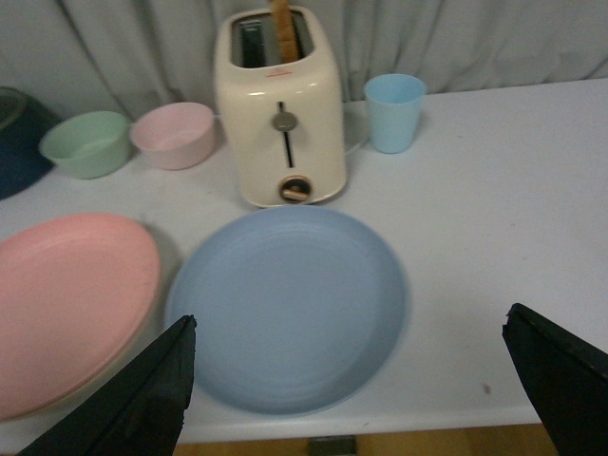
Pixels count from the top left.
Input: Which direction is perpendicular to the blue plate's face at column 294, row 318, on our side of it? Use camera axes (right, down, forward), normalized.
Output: x=-0.10, y=-0.65, z=-0.75
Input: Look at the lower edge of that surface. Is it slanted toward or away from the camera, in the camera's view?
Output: toward the camera
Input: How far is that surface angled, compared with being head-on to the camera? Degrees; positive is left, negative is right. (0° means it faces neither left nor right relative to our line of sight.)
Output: 8
